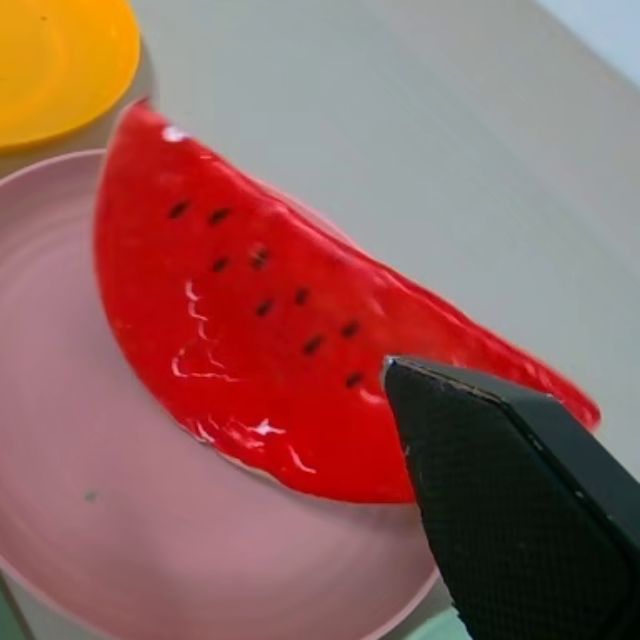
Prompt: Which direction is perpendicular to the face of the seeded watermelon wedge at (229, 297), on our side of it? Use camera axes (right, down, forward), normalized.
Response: [-0.07, 0.24, -0.97]

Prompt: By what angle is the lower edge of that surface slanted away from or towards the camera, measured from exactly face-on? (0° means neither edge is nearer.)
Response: away by 12 deg

